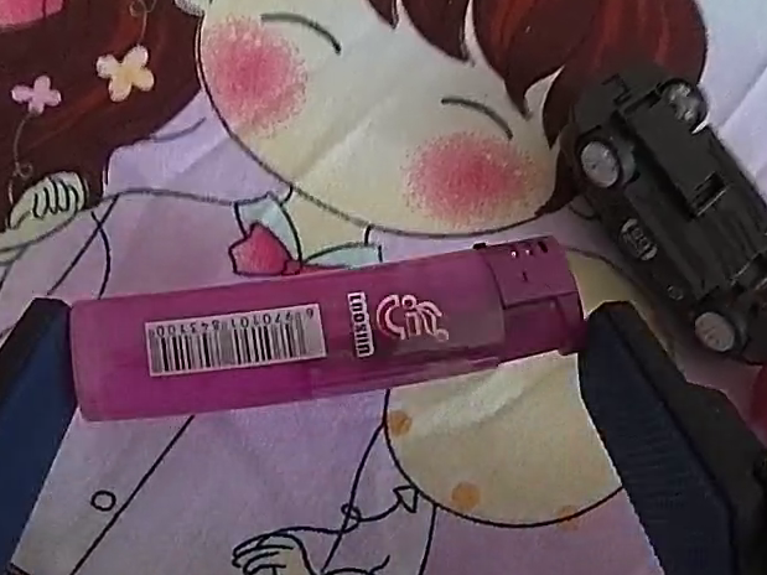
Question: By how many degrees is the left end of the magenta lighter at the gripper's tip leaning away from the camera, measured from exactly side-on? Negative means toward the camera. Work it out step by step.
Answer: Ends: left [73, 369]; right [578, 289]
Axis, right to left (right, down, forward): (-0.97, 0.16, -0.20)
Result: -8

